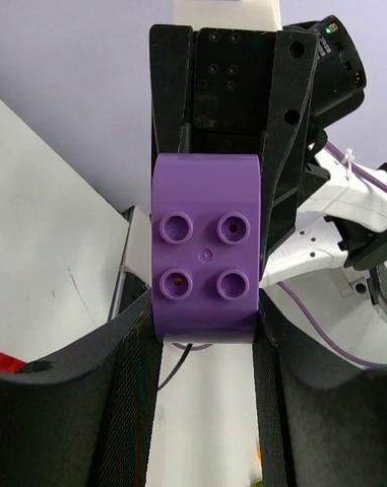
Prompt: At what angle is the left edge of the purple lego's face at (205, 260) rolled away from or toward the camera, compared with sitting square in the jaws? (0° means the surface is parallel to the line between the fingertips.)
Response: 1 degree away.

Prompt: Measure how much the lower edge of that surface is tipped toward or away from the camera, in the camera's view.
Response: 6 degrees away.

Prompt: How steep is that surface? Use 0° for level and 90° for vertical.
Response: 76 degrees.

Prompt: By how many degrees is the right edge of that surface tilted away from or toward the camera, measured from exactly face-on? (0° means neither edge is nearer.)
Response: 4 degrees toward.

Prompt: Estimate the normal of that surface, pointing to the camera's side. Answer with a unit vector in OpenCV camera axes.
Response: [-0.09, 0.07, -0.99]

